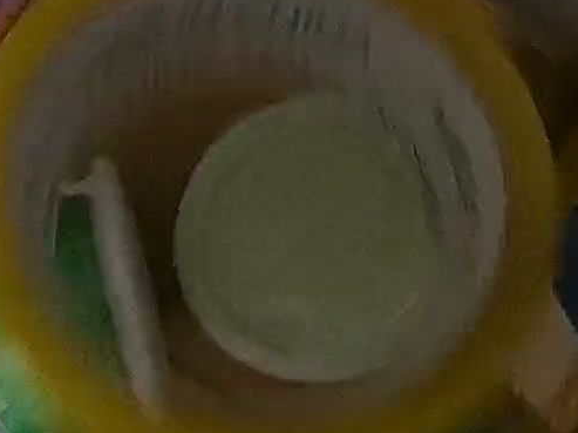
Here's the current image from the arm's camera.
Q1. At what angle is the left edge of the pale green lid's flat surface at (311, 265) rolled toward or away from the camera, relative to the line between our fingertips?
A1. Away by 3 degrees

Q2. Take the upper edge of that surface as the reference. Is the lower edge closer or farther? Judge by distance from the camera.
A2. Farther

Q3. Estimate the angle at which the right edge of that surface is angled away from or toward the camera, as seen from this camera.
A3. Away by 3 degrees

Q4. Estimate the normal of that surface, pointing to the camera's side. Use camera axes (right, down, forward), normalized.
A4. x=0.02, y=0.10, z=-0.99

